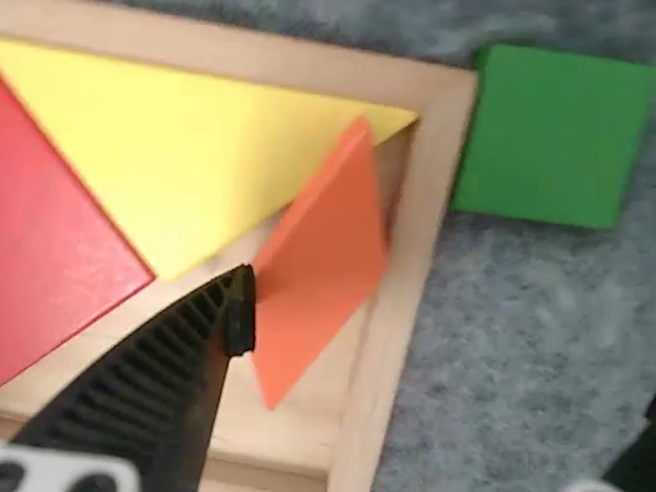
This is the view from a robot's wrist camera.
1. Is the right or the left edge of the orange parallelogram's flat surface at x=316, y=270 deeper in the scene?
Right
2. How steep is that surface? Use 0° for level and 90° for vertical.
13°
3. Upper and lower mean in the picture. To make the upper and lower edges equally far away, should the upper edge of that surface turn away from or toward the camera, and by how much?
Turn it 32° away from the camera
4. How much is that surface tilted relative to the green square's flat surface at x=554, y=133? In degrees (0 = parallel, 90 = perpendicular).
15°
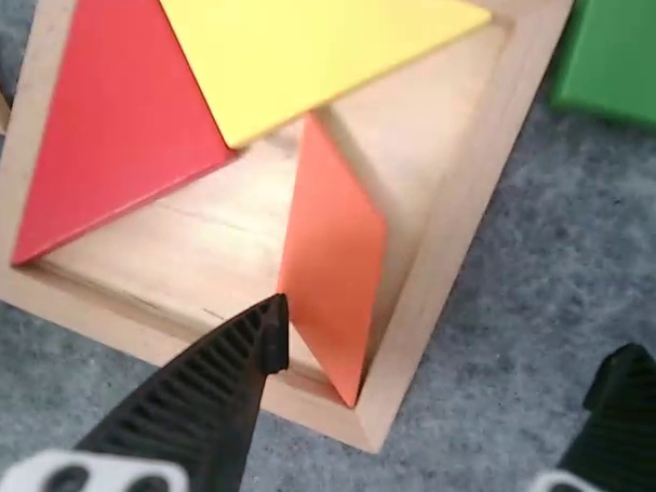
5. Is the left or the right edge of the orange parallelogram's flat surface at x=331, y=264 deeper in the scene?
Left
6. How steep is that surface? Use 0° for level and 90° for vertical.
6°
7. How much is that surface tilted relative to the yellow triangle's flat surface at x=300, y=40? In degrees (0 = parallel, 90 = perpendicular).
7°
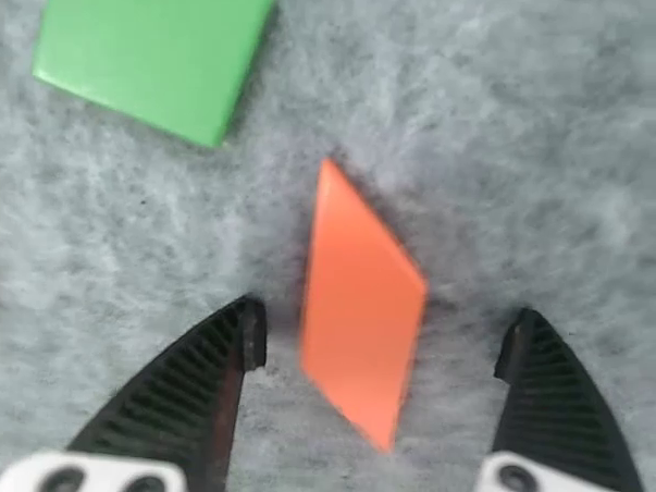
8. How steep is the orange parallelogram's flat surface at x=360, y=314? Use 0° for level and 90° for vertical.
4°
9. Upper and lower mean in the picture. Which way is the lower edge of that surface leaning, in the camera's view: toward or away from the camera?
Away
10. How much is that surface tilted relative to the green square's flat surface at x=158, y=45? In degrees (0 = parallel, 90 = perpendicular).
6°
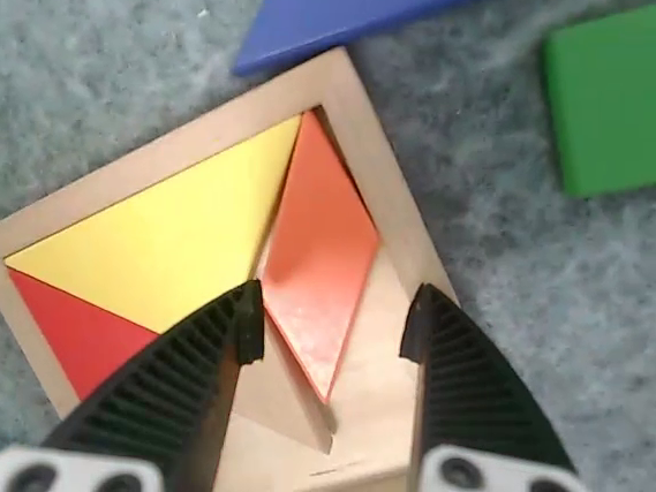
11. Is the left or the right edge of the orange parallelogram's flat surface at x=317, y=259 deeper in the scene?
Left
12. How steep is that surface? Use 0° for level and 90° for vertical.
7°
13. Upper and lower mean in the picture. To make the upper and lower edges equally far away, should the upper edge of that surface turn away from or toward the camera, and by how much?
Turn it 21° away from the camera
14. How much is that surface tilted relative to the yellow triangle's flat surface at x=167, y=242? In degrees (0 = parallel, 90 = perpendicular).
4°
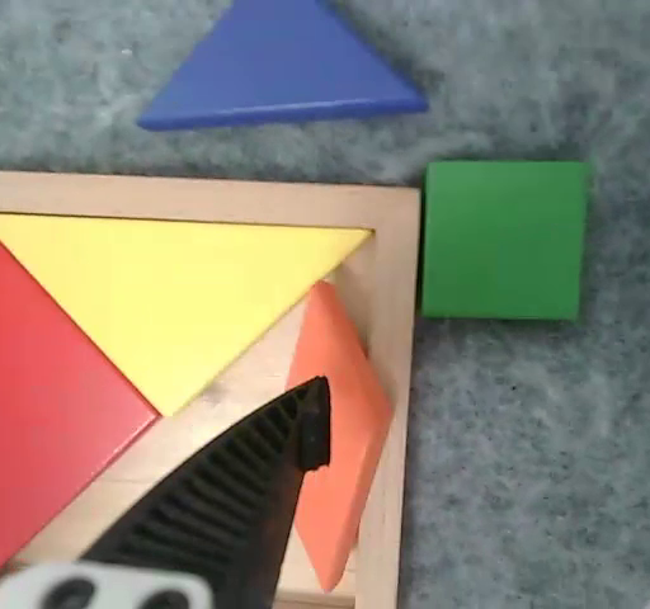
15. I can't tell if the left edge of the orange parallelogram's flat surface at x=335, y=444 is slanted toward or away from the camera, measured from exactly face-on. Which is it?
Away
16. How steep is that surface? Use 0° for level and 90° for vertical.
34°
